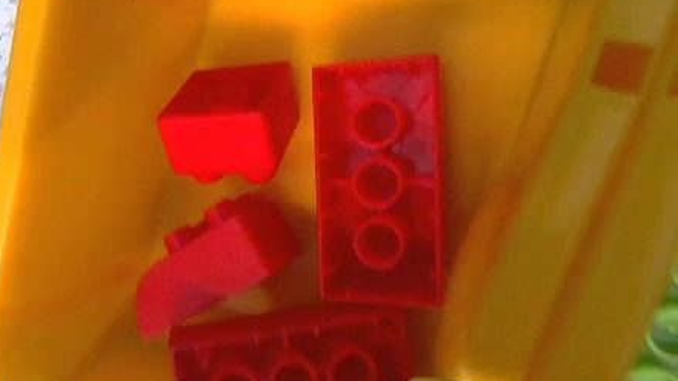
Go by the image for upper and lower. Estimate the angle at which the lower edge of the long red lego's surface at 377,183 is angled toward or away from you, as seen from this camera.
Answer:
Away by 5°
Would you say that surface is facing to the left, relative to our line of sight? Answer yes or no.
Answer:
Yes
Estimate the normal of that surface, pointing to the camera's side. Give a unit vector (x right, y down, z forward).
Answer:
(-0.20, 0.10, -0.97)
